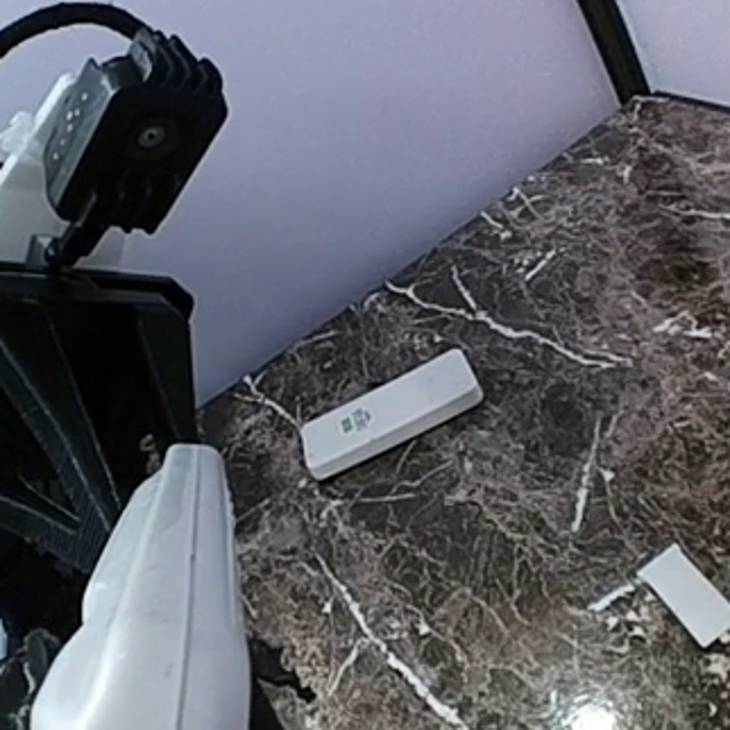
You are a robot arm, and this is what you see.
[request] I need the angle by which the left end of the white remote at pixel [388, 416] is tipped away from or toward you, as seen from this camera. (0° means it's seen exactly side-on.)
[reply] away by 5 degrees
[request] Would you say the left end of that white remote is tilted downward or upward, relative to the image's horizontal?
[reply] down
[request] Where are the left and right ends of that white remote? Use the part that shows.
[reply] [304, 459] and [472, 372]
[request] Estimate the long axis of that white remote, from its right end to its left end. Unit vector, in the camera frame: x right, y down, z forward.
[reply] (-0.89, 0.46, 0.08)
